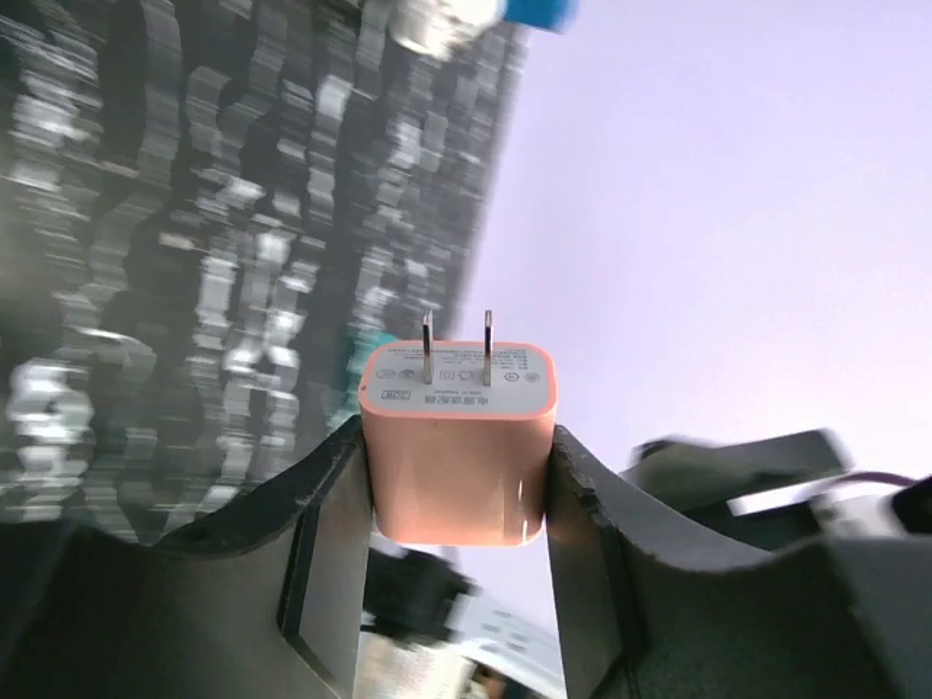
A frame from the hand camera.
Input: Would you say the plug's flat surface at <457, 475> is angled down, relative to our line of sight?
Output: Yes
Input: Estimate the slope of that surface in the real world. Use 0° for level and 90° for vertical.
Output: 69 degrees
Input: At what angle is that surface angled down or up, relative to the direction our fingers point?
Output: 17 degrees up
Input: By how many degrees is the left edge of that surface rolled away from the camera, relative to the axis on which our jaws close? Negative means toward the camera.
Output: 2
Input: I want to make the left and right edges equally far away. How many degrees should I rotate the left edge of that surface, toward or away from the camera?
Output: Turn it 4 degrees toward the camera
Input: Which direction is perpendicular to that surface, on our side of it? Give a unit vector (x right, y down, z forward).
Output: [-0.03, 0.53, -0.85]
